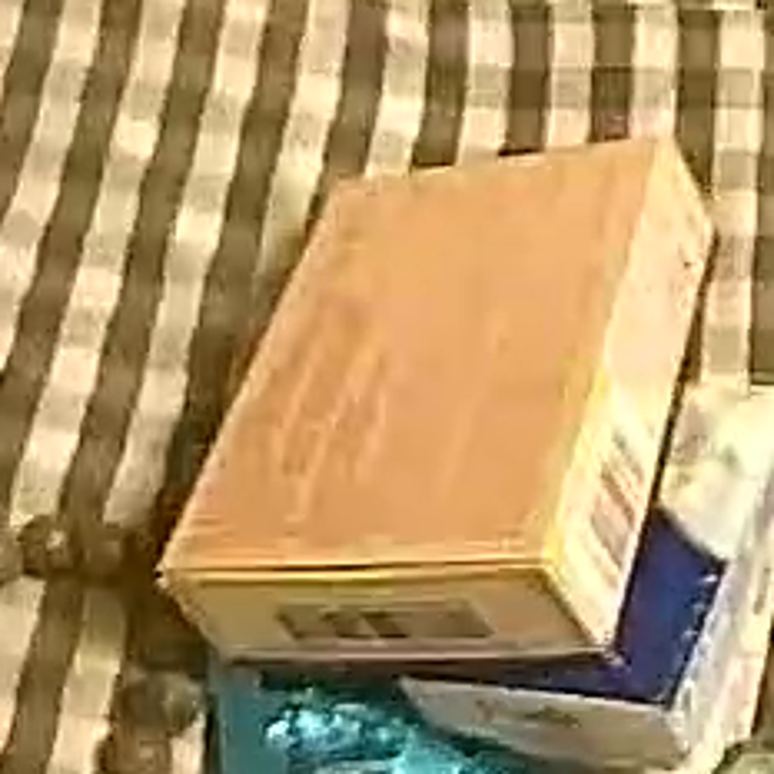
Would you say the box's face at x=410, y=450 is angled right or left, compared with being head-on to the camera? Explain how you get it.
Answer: Normal (right, down, forward): (-0.32, -0.73, -0.60)
Result: Left
